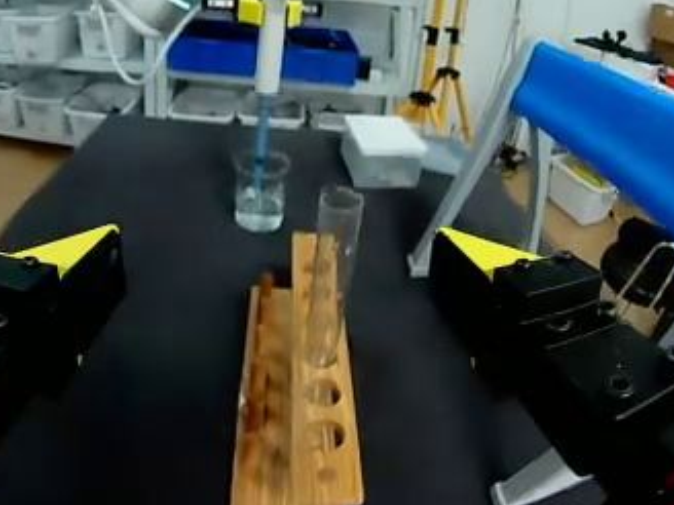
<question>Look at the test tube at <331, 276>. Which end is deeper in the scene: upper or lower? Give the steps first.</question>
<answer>Ends: upper <343, 185>; lower <317, 366>
Axis, lower to upper (right, down, forward): (0.10, -0.77, -0.63)
Result: the lower end</answer>
